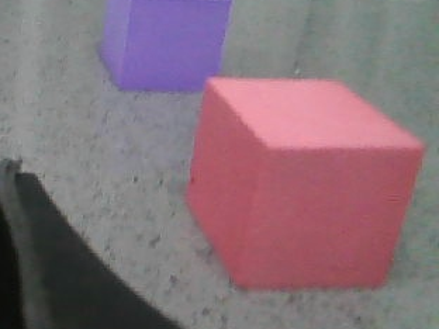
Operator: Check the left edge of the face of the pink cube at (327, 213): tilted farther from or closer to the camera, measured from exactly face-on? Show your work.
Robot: Normal (right, down, forward): x=0.36, y=0.48, z=-0.80
Result: Closer.
